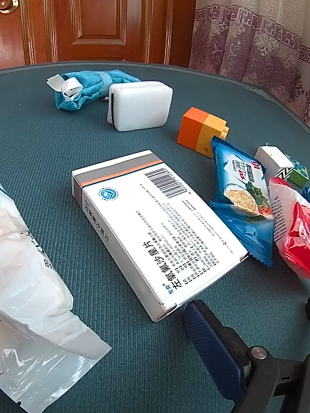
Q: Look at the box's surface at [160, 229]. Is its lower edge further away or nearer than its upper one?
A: Nearer
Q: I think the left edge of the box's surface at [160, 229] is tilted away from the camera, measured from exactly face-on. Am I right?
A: No
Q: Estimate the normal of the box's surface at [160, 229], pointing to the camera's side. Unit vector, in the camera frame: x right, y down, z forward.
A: x=0.21, y=-0.68, z=-0.70
